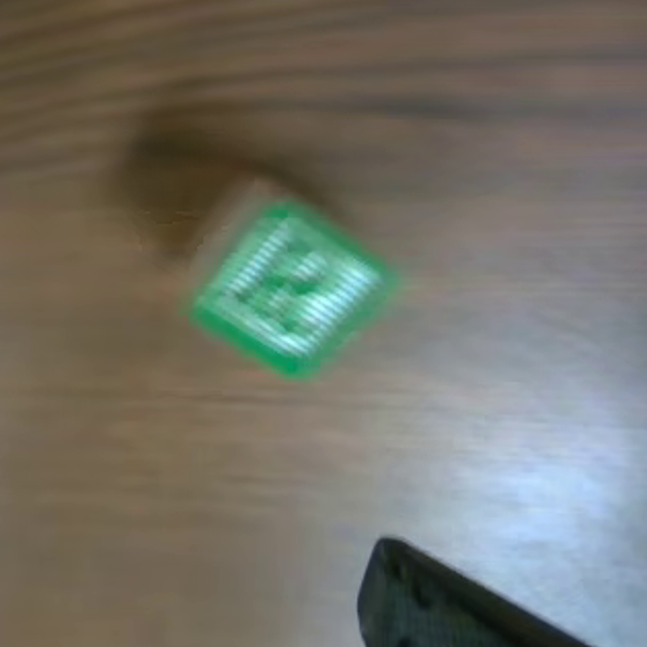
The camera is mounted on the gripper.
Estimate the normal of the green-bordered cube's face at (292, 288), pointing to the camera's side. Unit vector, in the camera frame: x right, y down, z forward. x=0.17, y=0.38, z=-0.91
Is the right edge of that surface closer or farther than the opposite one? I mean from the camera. farther
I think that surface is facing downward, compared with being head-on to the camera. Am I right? yes
